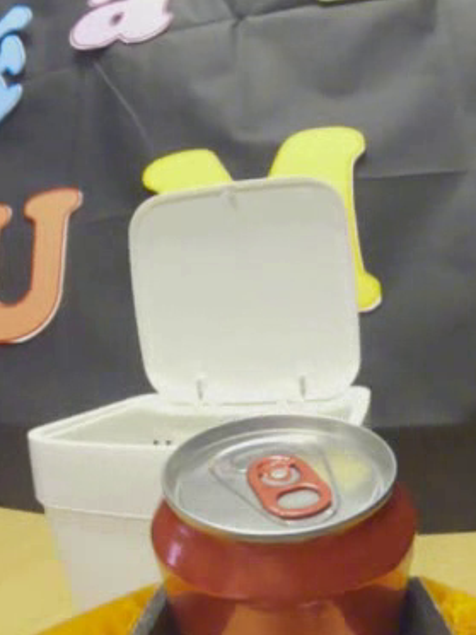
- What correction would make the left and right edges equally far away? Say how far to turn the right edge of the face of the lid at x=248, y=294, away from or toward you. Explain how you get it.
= Normal (right, down, forward): [-0.29, 0.14, -0.95]
Result: turn it 16° away from me
